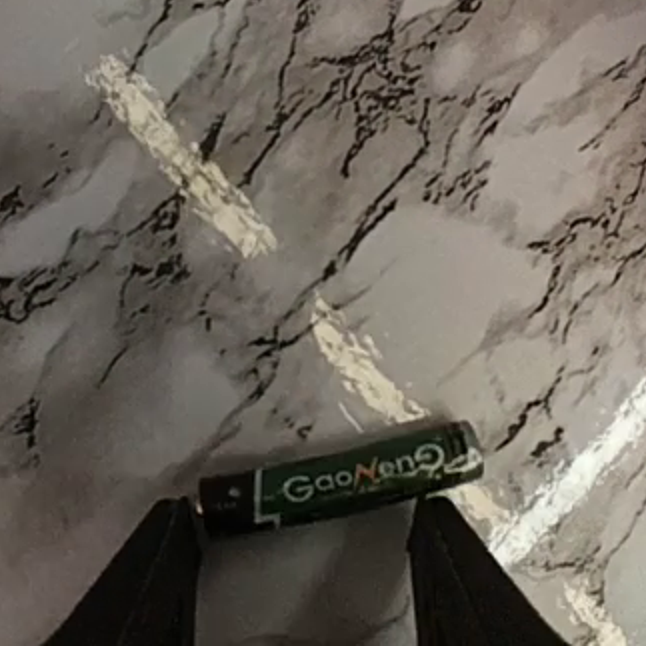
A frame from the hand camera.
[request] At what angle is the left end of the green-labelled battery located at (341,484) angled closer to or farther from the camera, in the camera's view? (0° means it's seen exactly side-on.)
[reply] Closer by 3 degrees.
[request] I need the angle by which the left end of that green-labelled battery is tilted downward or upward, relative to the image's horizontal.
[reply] Down by 14 degrees.
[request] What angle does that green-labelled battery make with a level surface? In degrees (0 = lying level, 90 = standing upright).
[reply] 0 degrees.
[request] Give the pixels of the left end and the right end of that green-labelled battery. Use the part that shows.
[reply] (201,514) and (479,446)
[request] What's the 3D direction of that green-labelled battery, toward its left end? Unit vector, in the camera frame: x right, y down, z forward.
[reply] (-0.97, 0.23, -0.08)
